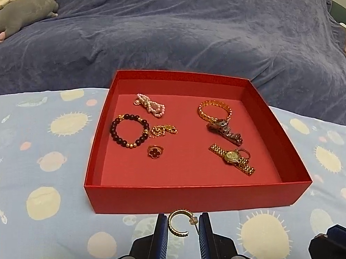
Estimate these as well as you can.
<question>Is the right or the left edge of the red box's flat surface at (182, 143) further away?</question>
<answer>right</answer>
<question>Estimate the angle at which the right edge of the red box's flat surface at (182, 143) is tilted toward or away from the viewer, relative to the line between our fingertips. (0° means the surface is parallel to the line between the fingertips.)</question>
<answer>7° away</answer>
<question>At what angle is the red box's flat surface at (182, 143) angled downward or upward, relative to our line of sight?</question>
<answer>46° up</answer>
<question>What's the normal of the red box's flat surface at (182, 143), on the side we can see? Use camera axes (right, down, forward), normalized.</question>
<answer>(0.10, -0.75, -0.65)</answer>
